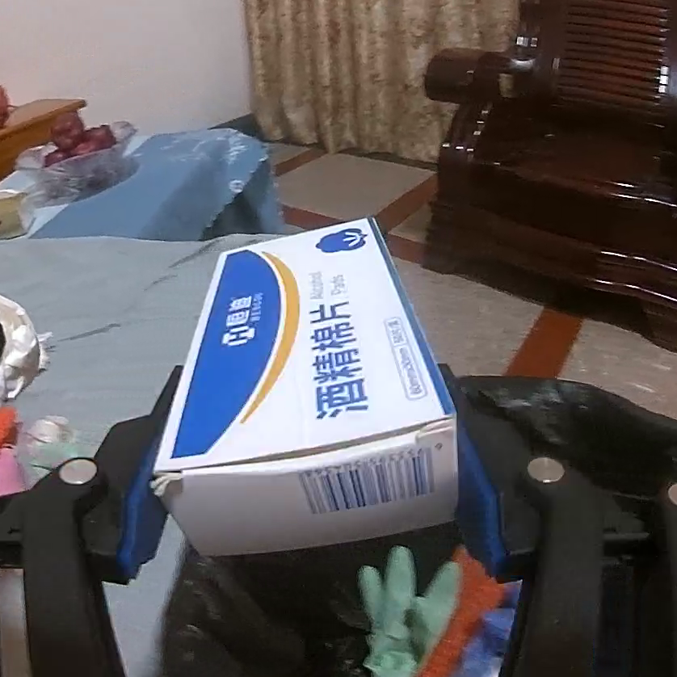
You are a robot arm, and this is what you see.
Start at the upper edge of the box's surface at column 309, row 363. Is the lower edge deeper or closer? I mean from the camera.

closer

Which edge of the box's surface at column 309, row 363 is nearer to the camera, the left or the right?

the right edge

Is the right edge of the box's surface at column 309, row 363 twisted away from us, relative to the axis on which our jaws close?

no

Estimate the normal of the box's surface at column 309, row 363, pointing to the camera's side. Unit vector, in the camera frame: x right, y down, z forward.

[-0.20, -0.80, -0.57]

